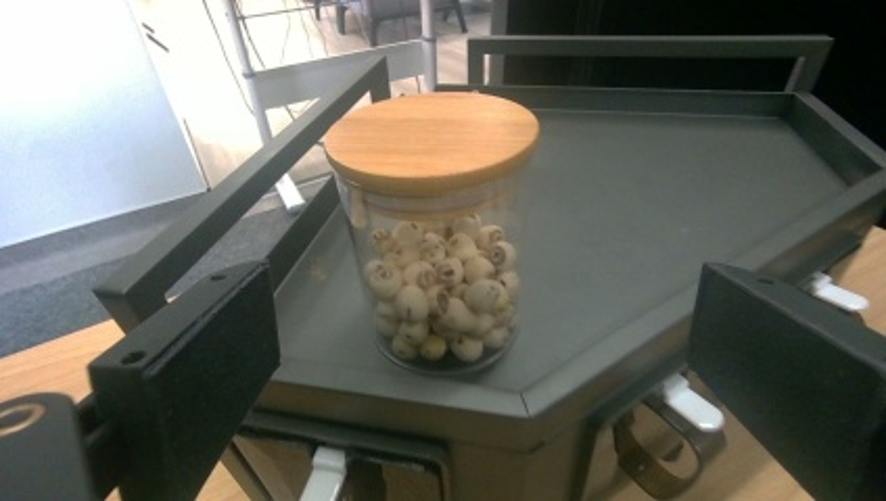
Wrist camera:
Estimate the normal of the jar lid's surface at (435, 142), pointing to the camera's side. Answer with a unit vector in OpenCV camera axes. x=-0.05, y=-0.79, z=-0.61
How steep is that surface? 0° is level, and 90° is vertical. 1°.
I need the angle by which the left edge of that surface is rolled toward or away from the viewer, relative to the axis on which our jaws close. Away from the viewer by 3°.
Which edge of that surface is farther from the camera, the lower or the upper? The upper edge.
